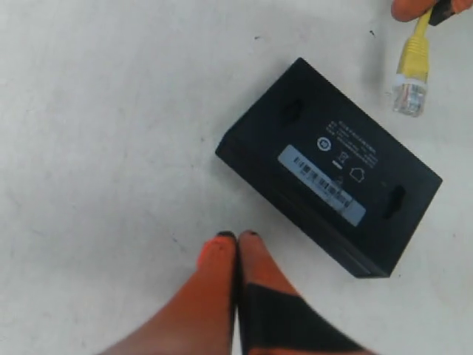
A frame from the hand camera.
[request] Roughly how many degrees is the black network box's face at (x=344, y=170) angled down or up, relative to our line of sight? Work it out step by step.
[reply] Normal (right, down, forward): [0.24, -0.25, -0.94]
Result: 18° up
